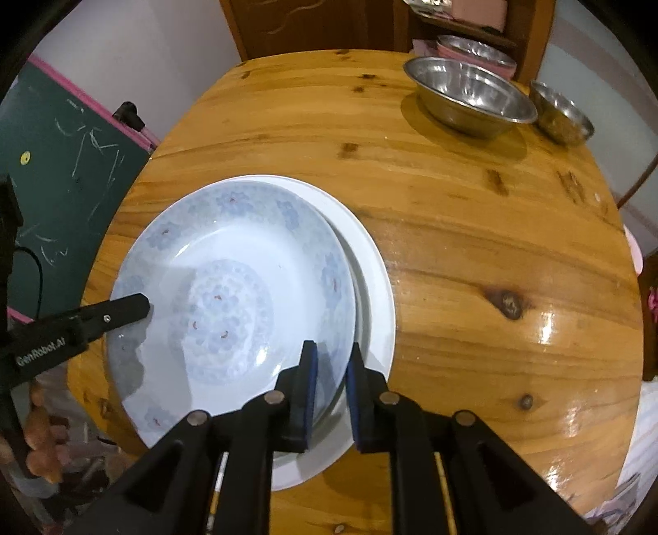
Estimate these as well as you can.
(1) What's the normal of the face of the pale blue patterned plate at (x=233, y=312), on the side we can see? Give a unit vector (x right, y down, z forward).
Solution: (-0.12, -0.34, -0.93)
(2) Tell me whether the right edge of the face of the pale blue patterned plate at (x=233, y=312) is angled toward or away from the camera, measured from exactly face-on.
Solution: toward
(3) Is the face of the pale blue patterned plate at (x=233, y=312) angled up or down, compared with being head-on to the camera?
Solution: up
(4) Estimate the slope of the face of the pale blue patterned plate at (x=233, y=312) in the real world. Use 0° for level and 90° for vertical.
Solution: 3 deg
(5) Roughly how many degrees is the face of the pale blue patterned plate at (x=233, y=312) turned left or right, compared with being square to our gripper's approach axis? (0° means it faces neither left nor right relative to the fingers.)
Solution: 8 deg left
